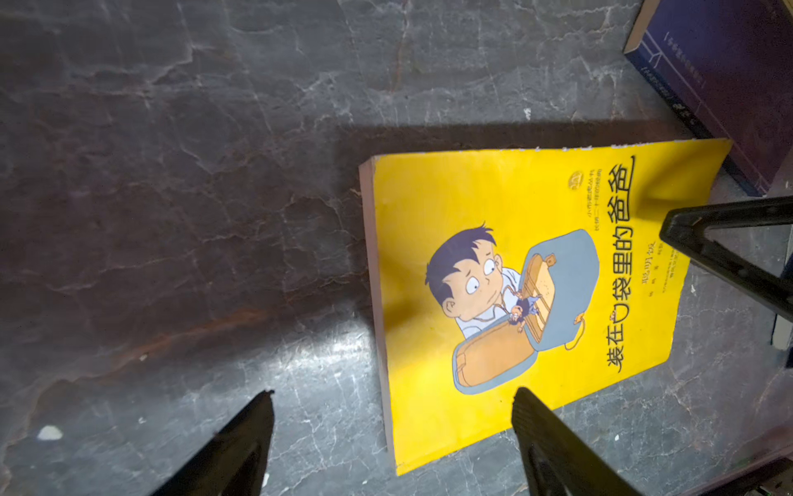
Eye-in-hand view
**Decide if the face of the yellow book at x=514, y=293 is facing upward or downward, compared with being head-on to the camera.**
Downward

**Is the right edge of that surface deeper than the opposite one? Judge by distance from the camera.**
Yes

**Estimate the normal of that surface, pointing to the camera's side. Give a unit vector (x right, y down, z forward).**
[0.33, 0.21, -0.92]

